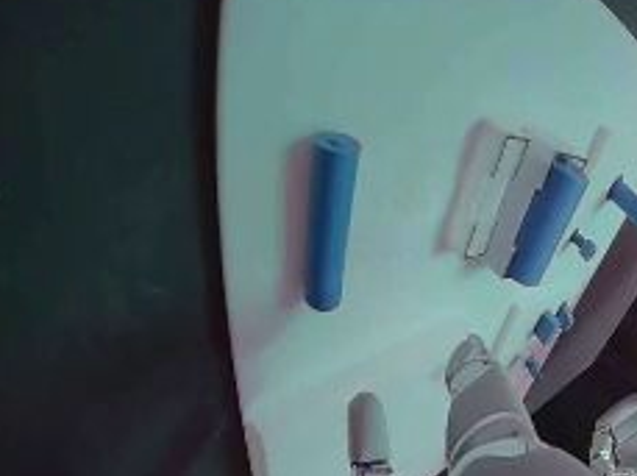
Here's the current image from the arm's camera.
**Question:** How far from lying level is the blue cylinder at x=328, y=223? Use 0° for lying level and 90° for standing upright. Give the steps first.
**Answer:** Ends: upper x=338, y=134; lower x=321, y=310
Axis, lower to upper (right, down, forward): [0.06, -0.85, -0.52]
Up: [0.47, 0.46, -0.75]
Result: 2°

